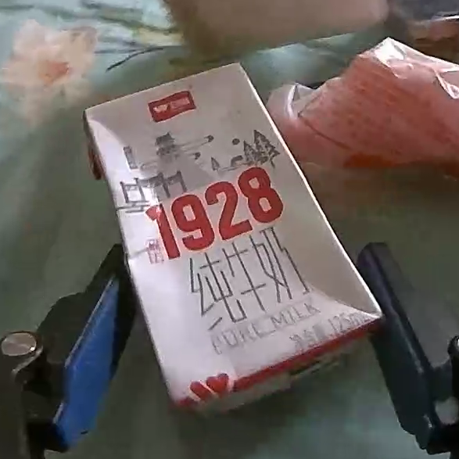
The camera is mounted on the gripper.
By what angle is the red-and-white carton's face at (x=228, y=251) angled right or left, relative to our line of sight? left by 5 degrees
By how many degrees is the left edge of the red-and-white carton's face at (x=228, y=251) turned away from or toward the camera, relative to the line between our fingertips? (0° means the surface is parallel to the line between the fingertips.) away by 4 degrees
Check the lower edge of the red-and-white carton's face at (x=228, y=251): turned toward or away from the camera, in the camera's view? toward
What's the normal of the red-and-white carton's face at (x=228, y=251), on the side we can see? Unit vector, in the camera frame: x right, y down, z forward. [-0.08, -0.50, -0.86]
